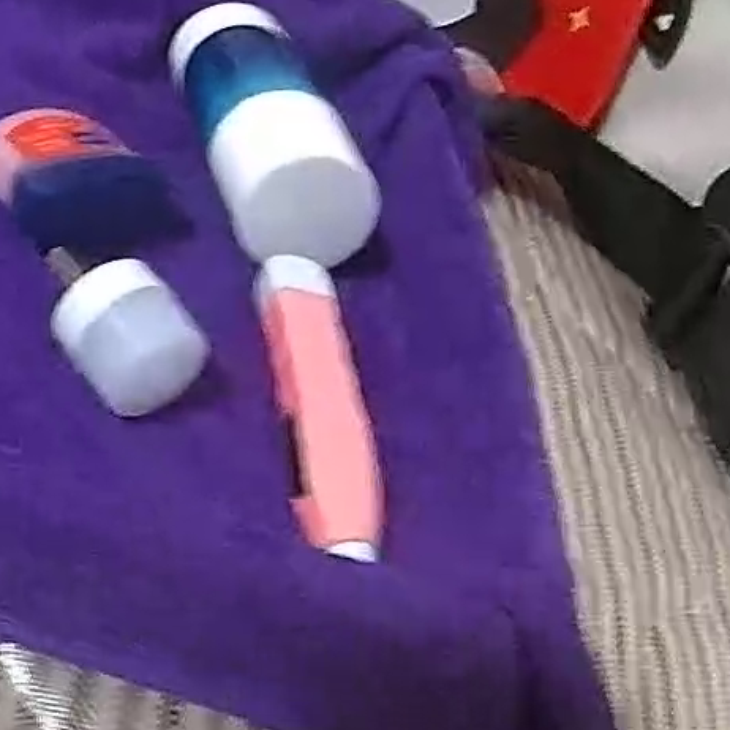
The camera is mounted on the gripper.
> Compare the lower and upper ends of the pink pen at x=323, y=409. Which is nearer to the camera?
lower
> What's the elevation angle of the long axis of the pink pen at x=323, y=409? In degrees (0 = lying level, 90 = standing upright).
1 degree
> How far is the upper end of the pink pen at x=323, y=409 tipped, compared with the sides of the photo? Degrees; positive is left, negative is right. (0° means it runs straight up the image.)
13
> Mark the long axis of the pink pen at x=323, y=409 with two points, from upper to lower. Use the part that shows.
x=284, y=256 and x=352, y=563
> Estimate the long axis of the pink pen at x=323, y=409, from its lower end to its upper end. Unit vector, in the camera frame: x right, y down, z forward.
x=-0.21, y=-0.72, z=0.66
